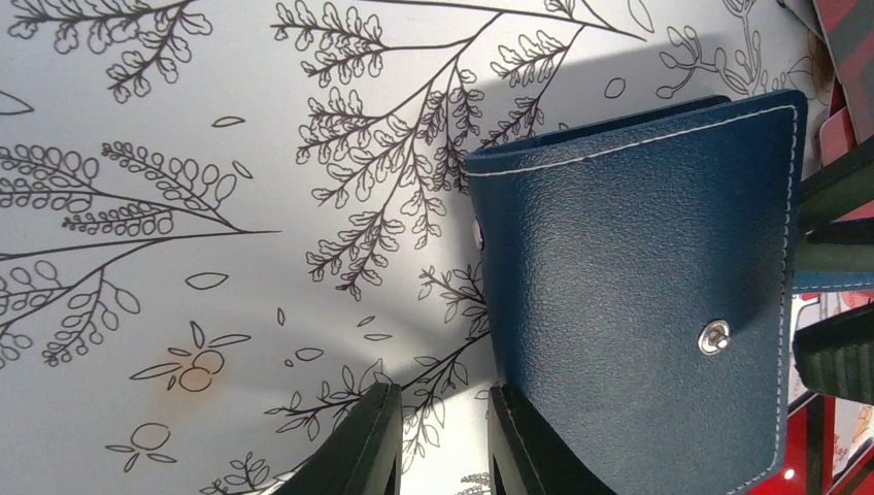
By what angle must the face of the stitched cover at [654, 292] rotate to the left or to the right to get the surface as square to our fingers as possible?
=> turn it to the left by 15°
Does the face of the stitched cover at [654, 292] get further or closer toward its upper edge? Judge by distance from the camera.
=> closer
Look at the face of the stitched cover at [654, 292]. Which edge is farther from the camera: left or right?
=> the right edge
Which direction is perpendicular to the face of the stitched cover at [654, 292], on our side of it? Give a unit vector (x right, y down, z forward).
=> x=0.24, y=0.24, z=-0.94
